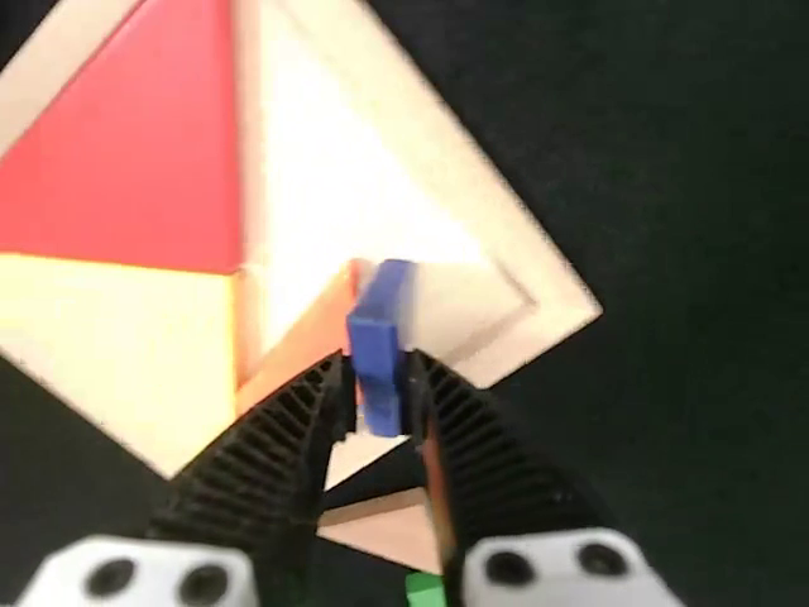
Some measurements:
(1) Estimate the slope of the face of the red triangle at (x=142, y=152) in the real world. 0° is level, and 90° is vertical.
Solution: 2 degrees
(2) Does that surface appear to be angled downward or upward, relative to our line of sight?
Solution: down
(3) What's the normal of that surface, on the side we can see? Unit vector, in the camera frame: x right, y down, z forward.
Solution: x=0.01, y=0.40, z=-0.91
